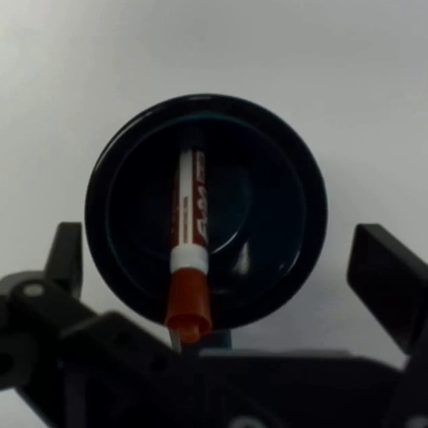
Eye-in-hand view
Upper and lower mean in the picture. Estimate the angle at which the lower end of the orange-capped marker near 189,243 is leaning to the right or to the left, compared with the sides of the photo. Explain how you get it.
Ends: lower 188,343; upper 190,148
Result: to the left by 1°

